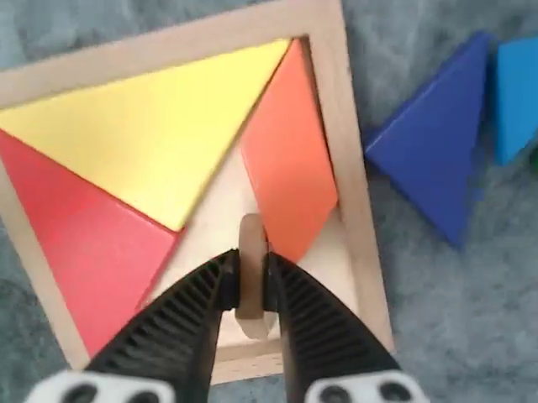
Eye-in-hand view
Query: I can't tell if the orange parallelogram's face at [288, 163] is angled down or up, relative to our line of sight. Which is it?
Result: Down.
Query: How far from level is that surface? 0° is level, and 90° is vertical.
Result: 2 degrees.
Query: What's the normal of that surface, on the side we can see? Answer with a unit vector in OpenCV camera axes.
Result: (-0.02, 0.31, -0.95)
